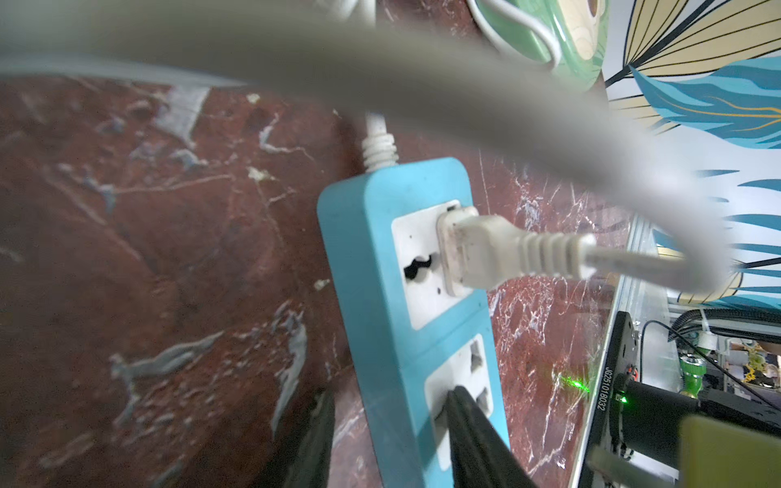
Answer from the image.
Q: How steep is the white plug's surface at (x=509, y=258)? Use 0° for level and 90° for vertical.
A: 85 deg.
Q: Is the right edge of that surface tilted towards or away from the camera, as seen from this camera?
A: Towards.
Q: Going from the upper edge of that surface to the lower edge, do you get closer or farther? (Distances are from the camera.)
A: Farther.
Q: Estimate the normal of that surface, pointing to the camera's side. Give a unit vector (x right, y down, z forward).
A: (-0.70, 0.25, -0.67)
